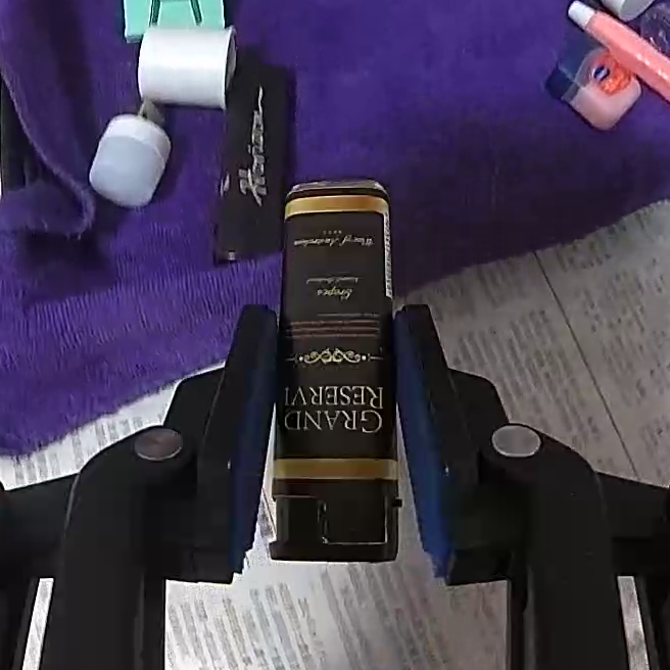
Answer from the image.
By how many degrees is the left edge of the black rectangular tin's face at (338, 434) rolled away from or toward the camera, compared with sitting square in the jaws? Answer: 1° away
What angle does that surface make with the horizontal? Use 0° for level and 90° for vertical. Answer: 12°
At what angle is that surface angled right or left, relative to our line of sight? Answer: 0°
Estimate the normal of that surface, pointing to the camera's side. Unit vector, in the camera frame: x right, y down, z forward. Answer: [0.00, -0.15, -0.99]
